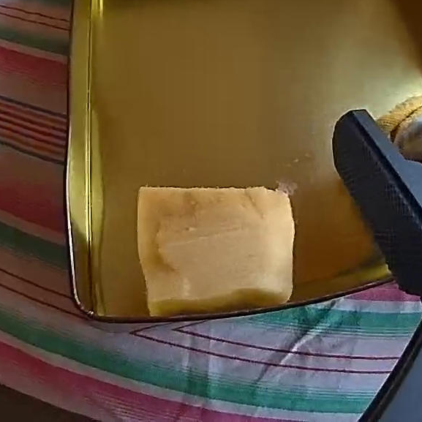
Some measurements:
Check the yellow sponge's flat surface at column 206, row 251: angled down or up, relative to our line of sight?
up
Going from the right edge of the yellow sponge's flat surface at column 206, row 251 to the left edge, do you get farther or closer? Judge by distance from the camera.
closer
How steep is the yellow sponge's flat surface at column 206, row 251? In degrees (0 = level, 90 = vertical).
5°
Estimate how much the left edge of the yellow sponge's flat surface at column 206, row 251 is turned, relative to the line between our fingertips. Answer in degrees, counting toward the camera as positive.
3
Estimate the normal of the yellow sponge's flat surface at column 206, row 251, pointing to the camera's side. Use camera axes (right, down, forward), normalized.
(0.15, -0.40, -0.91)
